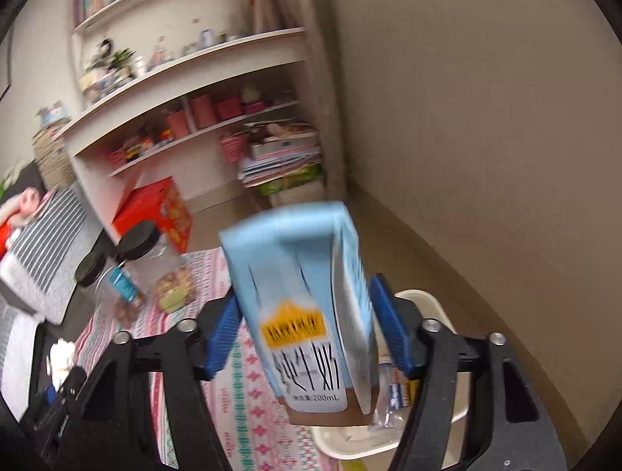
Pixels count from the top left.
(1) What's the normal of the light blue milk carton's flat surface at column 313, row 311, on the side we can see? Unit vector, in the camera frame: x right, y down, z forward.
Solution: x=-0.03, y=0.01, z=-1.00
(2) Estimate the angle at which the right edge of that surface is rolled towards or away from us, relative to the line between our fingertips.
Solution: 1° towards.
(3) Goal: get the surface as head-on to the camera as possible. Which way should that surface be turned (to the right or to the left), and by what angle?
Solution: Turn it 1° right.
